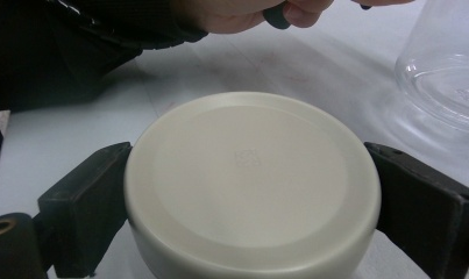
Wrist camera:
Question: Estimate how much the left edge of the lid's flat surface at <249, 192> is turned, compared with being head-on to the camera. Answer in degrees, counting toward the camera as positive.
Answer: 4

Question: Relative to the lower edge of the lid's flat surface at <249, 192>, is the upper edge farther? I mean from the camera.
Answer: Yep.

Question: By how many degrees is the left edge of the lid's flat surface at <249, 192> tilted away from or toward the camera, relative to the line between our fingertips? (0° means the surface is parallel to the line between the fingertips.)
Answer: Away from the camera by 2 deg.

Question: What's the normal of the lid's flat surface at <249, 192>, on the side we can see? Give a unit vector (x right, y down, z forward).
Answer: x=0.01, y=-0.69, z=-0.73

